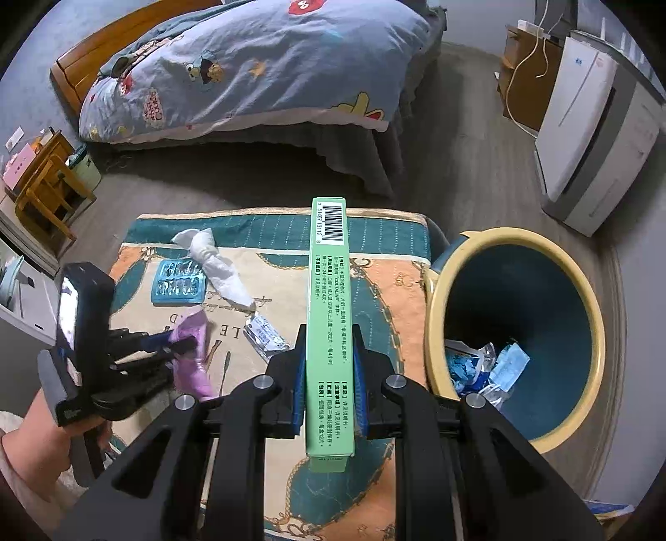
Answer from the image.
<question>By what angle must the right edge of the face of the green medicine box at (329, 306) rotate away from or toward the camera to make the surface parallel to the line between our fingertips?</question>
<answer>Turn it 4° toward the camera</answer>
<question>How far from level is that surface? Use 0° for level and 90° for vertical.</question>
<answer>11°</answer>
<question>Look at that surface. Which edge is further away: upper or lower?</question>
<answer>Upper</answer>
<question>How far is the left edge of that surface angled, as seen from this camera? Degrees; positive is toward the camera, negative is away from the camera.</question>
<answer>5</answer>
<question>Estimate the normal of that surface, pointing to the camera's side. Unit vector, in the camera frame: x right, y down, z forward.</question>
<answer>x=0.09, y=-0.51, z=-0.85</answer>
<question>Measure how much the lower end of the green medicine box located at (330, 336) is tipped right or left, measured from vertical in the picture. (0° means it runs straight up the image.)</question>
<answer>0°</answer>
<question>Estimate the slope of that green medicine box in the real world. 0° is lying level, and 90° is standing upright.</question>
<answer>2°</answer>
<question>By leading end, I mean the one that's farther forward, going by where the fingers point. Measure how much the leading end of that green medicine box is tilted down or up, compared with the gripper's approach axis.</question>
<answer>45° up</answer>
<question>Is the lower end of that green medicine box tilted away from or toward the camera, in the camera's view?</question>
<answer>Toward</answer>
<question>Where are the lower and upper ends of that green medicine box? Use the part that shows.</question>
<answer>(331, 472) and (329, 197)</answer>
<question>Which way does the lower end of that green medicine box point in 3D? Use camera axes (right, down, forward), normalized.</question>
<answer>x=0.01, y=0.86, z=-0.50</answer>
